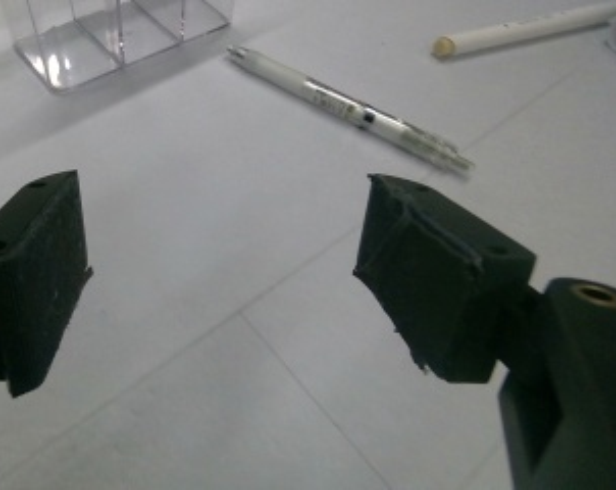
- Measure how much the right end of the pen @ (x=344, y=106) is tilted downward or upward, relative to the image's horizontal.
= 26° downward
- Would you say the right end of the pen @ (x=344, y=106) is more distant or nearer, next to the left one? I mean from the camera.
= Nearer
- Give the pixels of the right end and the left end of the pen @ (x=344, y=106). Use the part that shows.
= (x=470, y=168) and (x=228, y=50)
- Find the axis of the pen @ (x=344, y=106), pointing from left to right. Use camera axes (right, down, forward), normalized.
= x=0.84, y=0.53, z=-0.09
